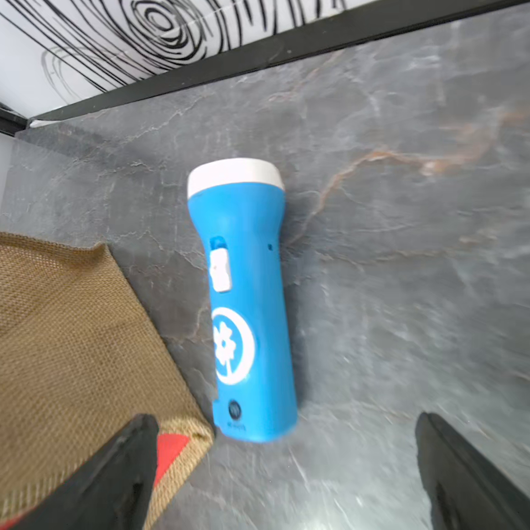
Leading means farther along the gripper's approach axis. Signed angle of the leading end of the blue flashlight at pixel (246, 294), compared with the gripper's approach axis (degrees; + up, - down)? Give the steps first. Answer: Ends: upper (234, 158); lower (259, 442)
Axis, lower to upper (right, down, forward): x=-0.10, y=-0.99, z=0.06
Fingers: x=0.07, y=-0.47, z=0.88
Result: 59
